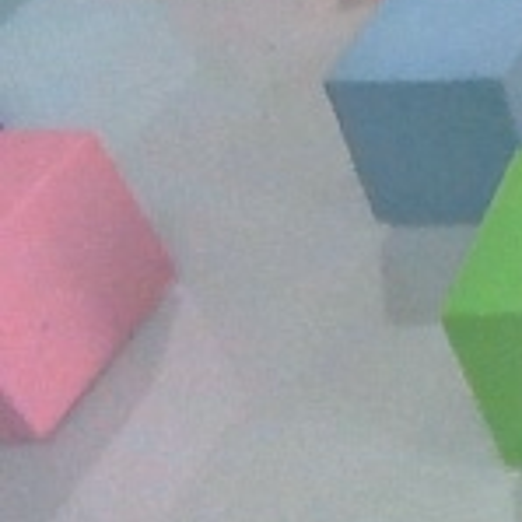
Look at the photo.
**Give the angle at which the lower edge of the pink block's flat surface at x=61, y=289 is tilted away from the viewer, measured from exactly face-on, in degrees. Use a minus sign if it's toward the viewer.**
6

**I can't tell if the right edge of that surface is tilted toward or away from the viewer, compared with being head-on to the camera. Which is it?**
away

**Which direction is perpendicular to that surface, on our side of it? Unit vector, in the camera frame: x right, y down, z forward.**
[0.85, 0.05, -0.53]

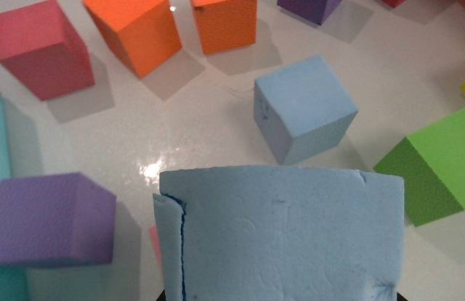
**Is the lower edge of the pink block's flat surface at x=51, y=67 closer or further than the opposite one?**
further

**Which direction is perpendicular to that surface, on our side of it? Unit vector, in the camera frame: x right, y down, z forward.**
[0.37, 0.85, -0.38]

